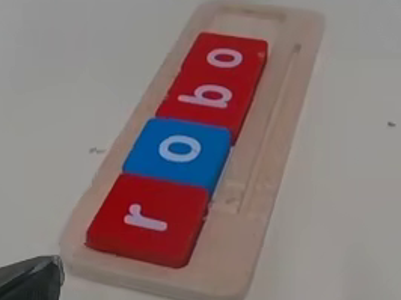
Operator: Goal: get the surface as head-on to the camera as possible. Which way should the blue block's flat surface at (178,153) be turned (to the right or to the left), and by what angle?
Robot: turn it 2° right
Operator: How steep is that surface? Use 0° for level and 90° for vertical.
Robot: 1°
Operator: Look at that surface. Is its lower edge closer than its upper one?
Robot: yes
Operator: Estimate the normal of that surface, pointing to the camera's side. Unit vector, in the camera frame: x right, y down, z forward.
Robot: x=0.00, y=-0.76, z=-0.65
